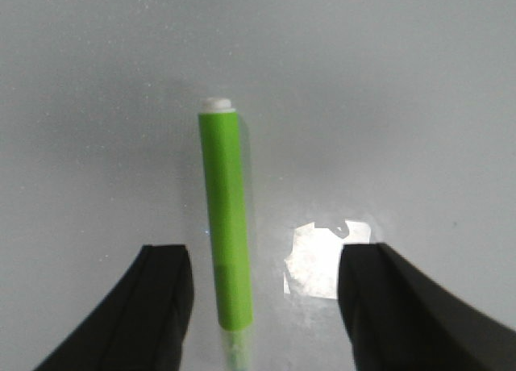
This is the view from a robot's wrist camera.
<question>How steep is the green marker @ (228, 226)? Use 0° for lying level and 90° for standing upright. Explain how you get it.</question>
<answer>Ends: upper (216, 97); lower (241, 370)
Axis, lower to upper (right, down, forward): x=-0.07, y=-0.97, z=-0.23
Up: x=-0.02, y=0.19, z=-0.98
Result: 2 degrees</answer>
